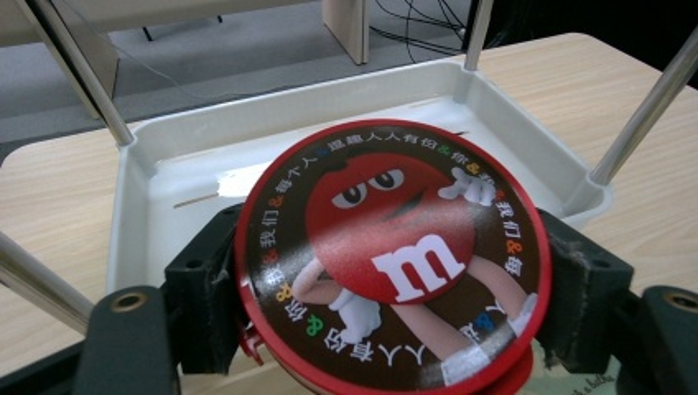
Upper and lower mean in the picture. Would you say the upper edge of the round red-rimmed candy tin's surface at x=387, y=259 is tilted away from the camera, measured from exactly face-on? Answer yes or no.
yes
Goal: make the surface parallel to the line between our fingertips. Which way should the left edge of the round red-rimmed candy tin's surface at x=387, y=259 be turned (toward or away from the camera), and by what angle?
turn it toward the camera by 1°
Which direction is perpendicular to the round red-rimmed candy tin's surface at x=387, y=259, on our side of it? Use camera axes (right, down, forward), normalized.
(-0.01, -0.55, -0.83)
